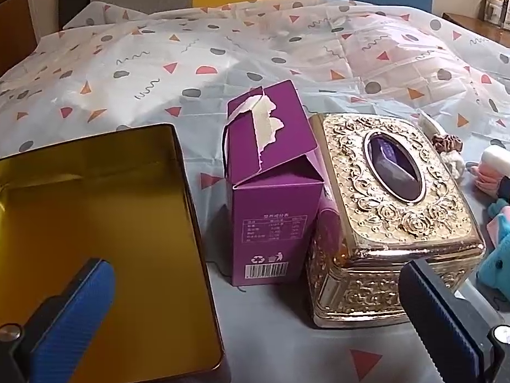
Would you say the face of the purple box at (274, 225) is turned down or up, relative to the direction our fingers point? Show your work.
Normal (right, down, forward): [0.14, 0.68, -0.72]
Fingers: [-0.01, -0.35, 0.94]
Result: down
